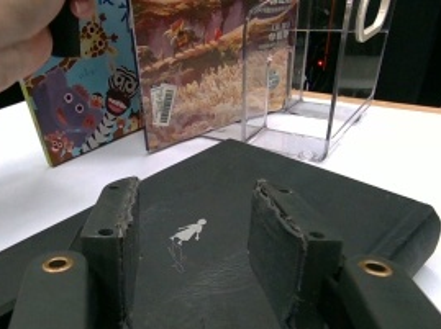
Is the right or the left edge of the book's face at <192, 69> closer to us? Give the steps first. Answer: Normal (right, down, forward): [0.73, 0.19, -0.66]
Result: the left edge
